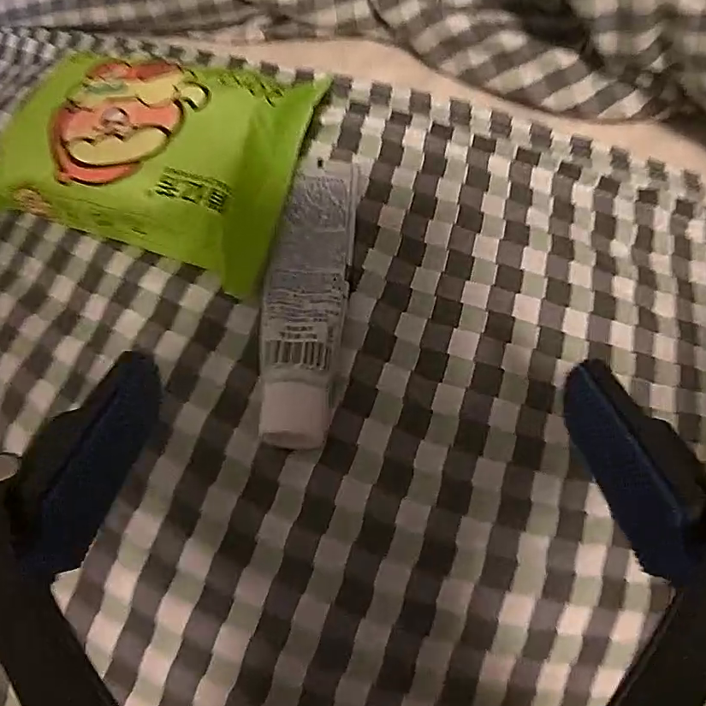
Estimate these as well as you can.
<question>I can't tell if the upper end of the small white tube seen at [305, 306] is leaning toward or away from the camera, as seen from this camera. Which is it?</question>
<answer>Away from the camera.</answer>
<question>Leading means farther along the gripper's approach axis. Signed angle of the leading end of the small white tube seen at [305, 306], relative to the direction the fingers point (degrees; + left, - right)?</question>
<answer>-4</answer>
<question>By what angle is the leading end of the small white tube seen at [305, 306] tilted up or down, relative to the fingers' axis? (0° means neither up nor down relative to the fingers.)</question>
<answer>32 deg up.</answer>
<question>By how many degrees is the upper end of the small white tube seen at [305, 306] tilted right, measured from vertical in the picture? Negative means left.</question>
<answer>8</answer>
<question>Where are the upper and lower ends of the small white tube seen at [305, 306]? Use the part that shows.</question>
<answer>[327, 161] and [285, 449]</answer>
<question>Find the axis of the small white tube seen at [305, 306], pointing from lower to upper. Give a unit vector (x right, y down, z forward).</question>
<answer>x=0.07, y=-0.88, z=0.46</answer>
